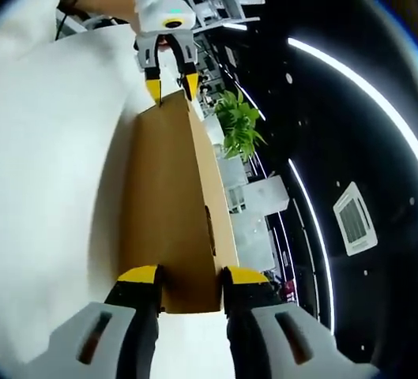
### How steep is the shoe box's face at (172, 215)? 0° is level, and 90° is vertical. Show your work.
Normal (right, down, forward): (-0.33, -0.45, -0.83)
Up: (0.94, -0.29, -0.18)
Result: 88 degrees

